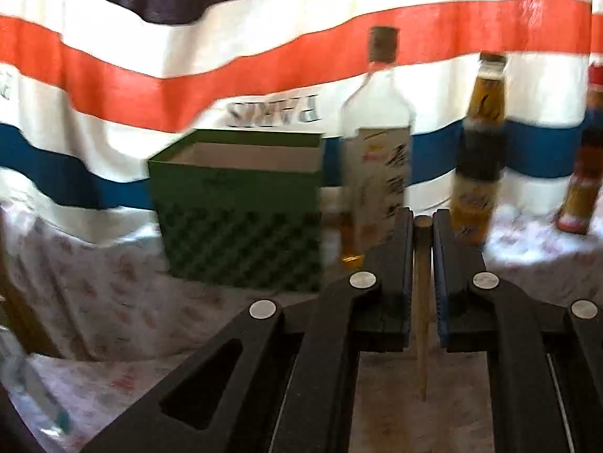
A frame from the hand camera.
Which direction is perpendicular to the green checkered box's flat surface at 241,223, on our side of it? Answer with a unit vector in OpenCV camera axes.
x=-0.10, y=0.50, z=-0.86

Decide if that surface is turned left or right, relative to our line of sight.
left

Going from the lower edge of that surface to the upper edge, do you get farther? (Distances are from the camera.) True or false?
false

